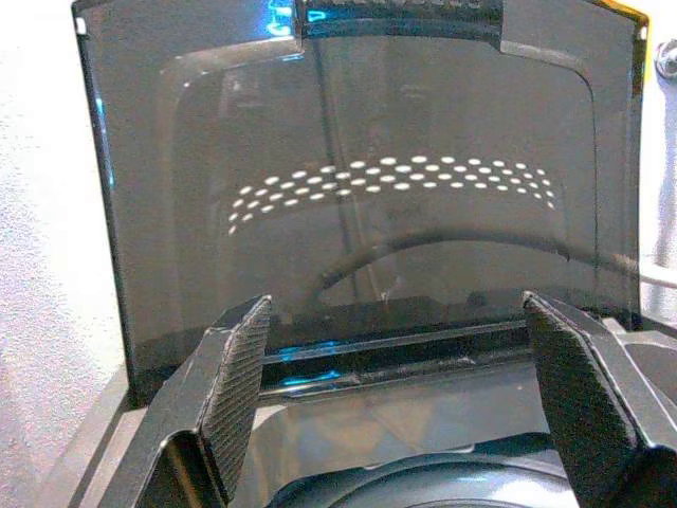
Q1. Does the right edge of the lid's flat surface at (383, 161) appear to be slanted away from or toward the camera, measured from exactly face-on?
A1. away

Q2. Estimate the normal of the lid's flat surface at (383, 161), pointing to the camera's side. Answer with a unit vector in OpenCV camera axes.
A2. x=0.18, y=0.17, z=-0.97

